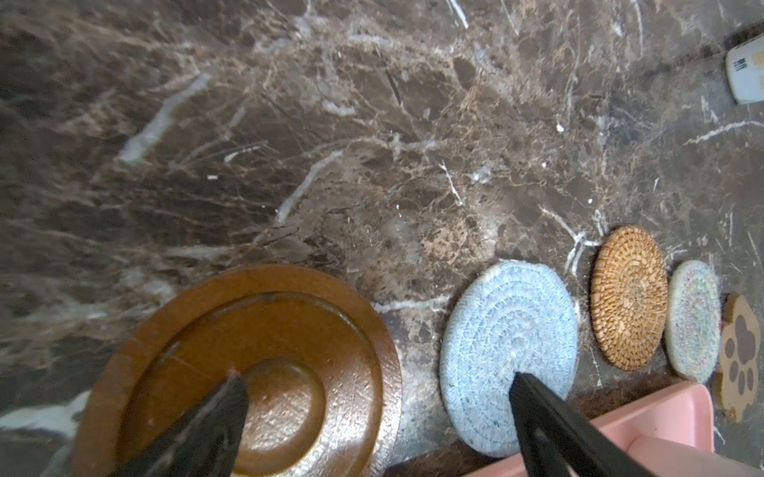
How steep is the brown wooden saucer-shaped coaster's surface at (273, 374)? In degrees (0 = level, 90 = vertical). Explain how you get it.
Normal (right, down, forward): (0.38, 0.00, -0.93)
Up: (0.41, -0.01, -0.91)
Result: 2 degrees
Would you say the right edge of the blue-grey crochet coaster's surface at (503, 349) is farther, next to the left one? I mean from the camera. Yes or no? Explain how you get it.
Normal (right, down, forward): (0.41, -0.01, -0.91)
Result: yes
